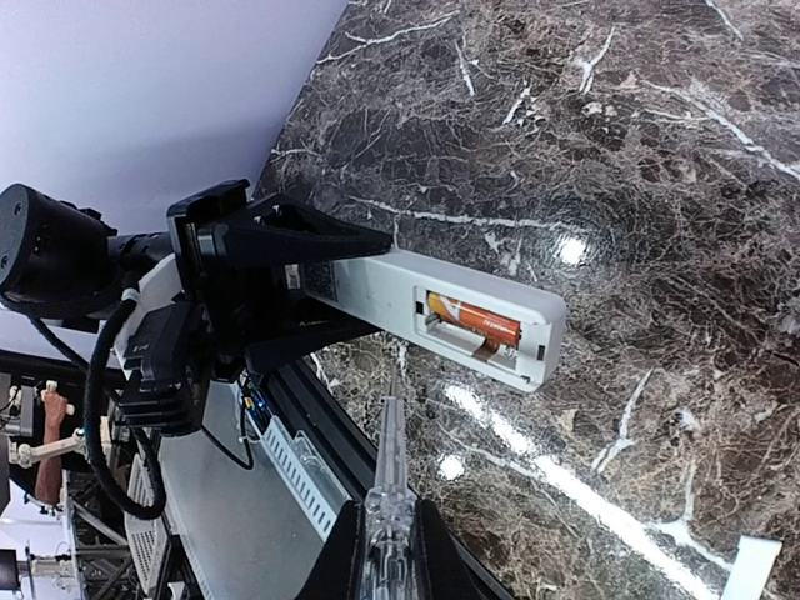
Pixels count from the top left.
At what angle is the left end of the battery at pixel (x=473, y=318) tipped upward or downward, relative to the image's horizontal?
21° up
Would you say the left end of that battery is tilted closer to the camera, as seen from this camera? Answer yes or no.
no
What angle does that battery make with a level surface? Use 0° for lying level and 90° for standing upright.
7°
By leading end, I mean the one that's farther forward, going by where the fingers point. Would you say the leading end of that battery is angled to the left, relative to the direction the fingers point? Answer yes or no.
yes
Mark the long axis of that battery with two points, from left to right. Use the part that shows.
(x=425, y=300) and (x=522, y=337)
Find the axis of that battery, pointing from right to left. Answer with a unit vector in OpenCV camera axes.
x=-0.74, y=-0.30, z=0.60
